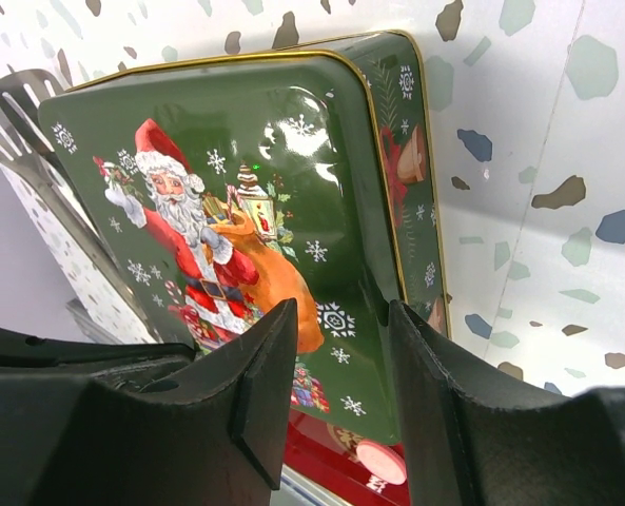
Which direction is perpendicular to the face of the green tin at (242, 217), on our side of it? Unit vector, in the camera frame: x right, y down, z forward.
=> x=-0.54, y=0.51, z=-0.66
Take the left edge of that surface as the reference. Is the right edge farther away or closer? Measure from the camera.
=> Closer.
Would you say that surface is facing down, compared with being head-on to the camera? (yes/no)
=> Yes.
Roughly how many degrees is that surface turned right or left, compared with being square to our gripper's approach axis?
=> Left by 30 degrees.
